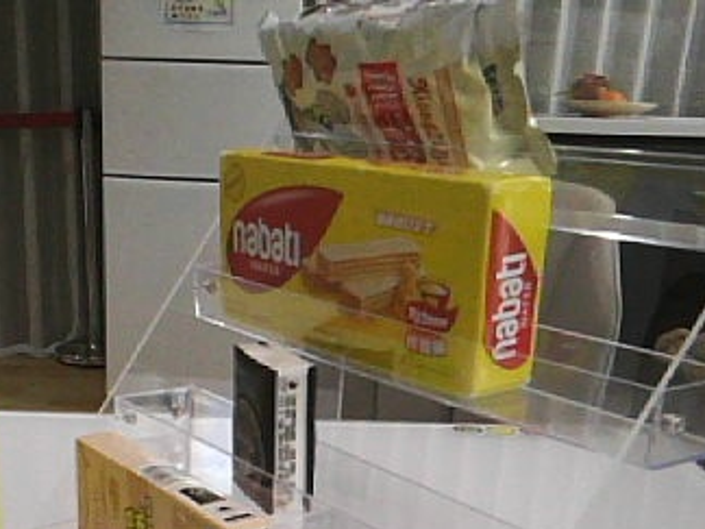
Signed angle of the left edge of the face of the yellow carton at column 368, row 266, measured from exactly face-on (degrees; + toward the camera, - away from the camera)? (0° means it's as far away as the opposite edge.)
-48
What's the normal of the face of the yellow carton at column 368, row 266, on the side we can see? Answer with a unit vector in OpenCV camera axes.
[-0.76, 0.09, -0.65]
